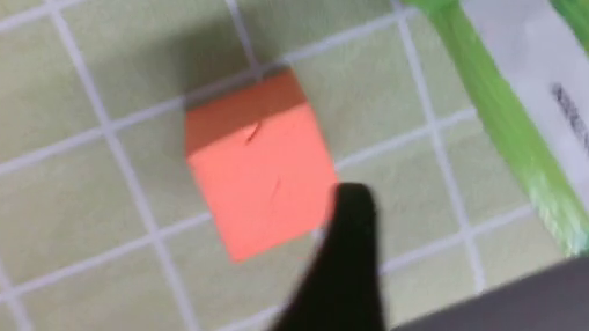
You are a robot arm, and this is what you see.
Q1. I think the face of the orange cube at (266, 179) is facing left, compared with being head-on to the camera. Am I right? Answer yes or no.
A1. no

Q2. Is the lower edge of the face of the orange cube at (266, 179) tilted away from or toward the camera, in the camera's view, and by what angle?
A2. away by 28°

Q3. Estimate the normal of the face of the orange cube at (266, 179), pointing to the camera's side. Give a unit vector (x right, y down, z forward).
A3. [0.16, 0.45, -0.88]

